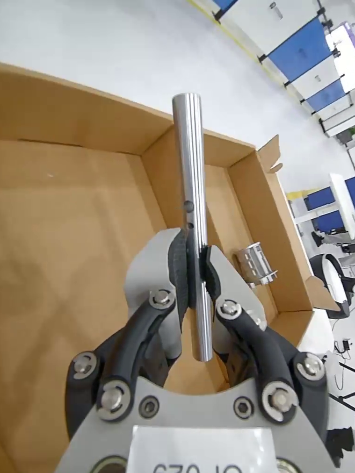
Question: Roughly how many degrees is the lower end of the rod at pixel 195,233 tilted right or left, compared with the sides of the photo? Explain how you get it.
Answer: Ends: lower 202,362; upper 188,93
Result: Right by 3°

